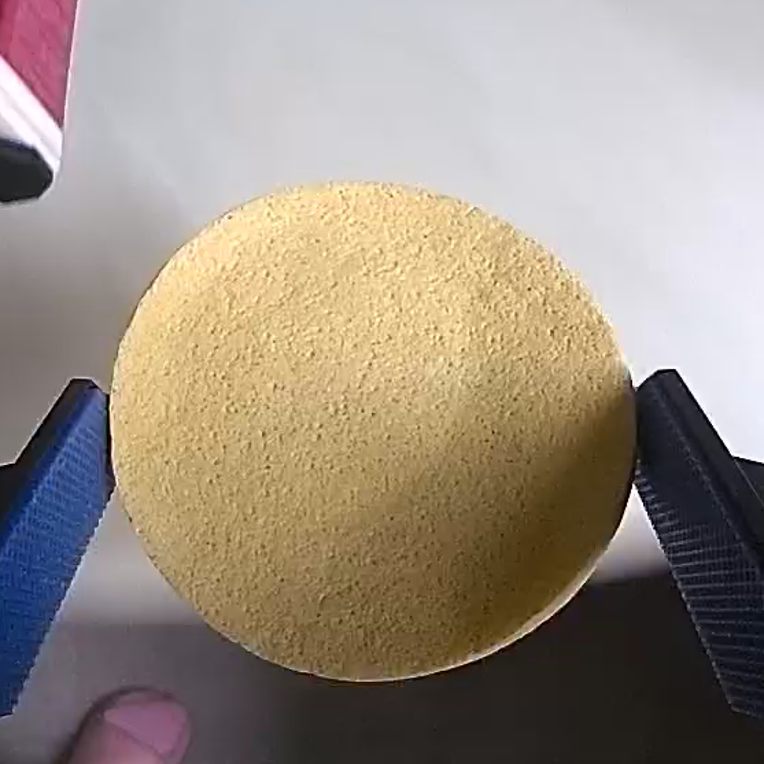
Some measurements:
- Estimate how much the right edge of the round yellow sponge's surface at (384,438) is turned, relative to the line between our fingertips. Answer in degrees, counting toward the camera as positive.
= 2
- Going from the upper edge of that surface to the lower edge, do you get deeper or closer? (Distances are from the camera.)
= closer
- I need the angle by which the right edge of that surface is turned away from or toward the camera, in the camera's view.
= 1 deg toward
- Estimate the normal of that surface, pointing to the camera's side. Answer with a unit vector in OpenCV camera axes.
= x=-0.01, y=-0.28, z=-0.96
